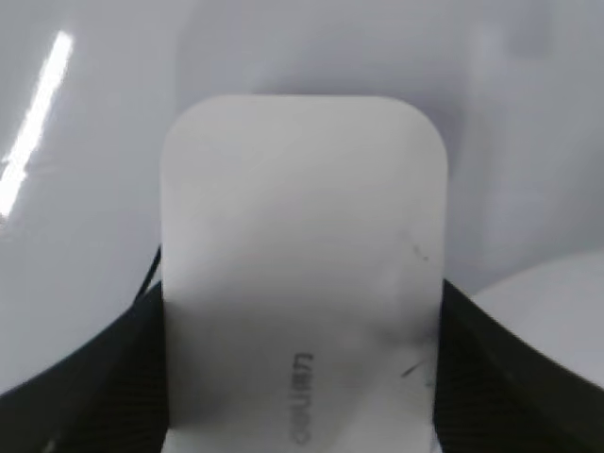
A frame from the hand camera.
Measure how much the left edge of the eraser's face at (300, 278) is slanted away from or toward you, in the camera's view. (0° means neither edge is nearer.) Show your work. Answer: Normal (right, down, forward): x=0.00, y=0.11, z=-0.99
Result: 0°.
